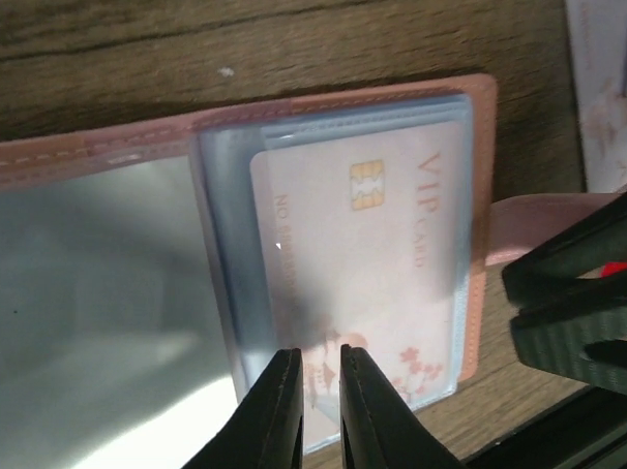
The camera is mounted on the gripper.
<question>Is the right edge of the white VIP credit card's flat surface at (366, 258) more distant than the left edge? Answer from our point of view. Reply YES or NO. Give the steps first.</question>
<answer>Normal (right, down, forward): [0.37, 0.33, -0.87]
Result: YES</answer>
